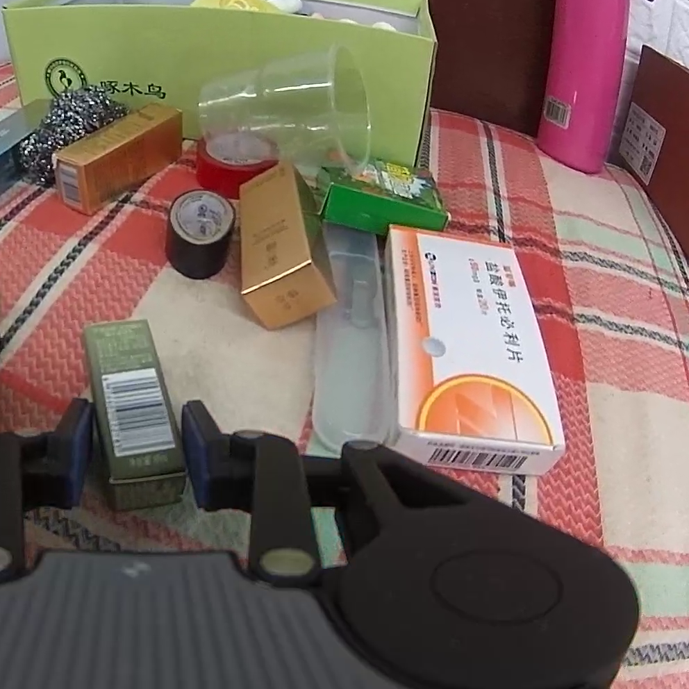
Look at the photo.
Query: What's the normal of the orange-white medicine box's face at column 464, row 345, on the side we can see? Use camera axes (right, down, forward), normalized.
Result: [0.18, -0.67, -0.72]
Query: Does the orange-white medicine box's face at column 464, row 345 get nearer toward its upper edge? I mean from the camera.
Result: no
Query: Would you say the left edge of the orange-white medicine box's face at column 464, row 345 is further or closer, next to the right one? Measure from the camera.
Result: closer
